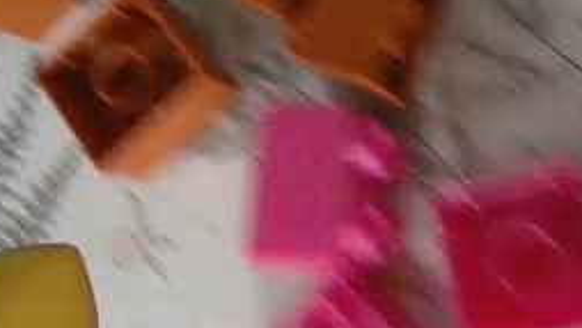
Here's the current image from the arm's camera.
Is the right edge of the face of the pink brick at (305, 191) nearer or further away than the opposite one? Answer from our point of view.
Nearer.
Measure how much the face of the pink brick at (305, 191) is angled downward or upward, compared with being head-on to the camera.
Upward by 5 deg.
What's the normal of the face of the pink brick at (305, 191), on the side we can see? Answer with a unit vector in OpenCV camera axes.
x=-0.37, y=-0.11, z=-0.92
